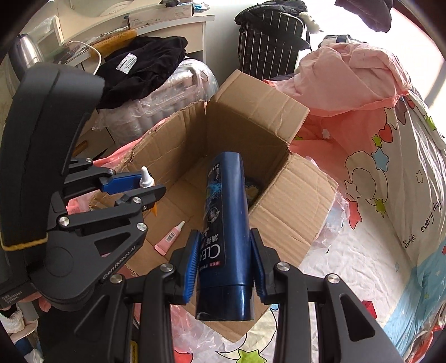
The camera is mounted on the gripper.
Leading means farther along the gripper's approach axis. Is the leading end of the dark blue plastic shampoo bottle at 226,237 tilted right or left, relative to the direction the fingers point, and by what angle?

0 degrees

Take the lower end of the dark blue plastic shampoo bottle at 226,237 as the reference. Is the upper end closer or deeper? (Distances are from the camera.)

Deeper

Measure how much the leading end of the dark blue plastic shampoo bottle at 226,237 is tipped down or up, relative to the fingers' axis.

33 degrees up

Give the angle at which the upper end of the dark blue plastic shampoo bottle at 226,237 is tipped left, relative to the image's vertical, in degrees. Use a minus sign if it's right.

1

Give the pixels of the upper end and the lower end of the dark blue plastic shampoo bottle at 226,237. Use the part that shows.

225,151 and 227,321

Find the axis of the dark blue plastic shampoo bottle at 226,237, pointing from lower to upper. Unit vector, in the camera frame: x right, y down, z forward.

x=0.00, y=-0.70, z=0.71

